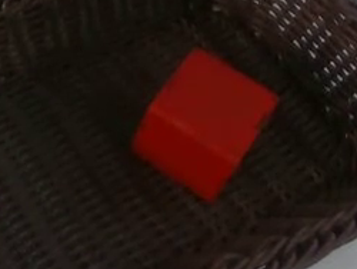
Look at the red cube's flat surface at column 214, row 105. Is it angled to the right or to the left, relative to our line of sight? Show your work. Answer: Normal (right, down, forward): (0.24, -0.47, -0.85)
Result: to the right
